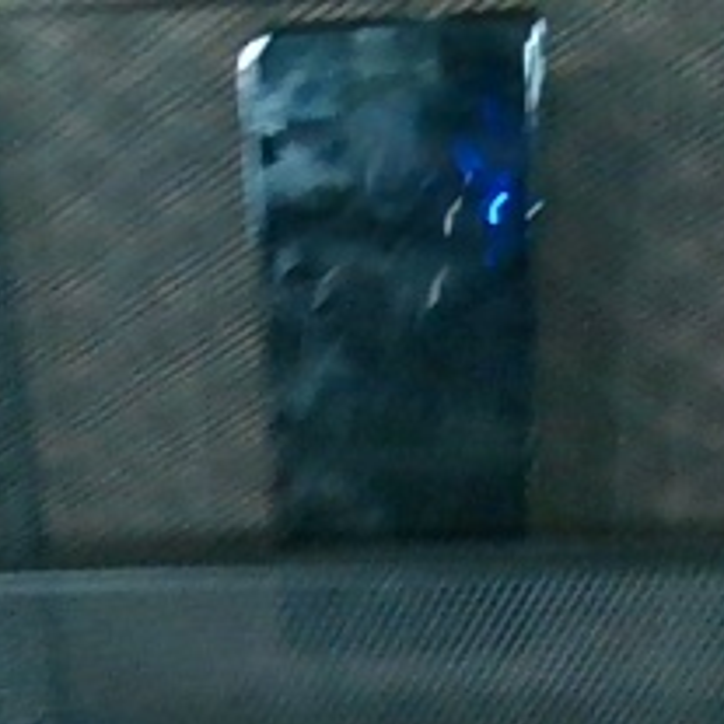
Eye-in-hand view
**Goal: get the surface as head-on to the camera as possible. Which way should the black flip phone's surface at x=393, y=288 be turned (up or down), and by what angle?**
Turn it 8° up

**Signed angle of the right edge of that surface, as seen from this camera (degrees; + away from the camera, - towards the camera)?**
-4

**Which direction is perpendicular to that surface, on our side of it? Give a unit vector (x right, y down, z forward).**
[-0.09, 0.18, -0.98]

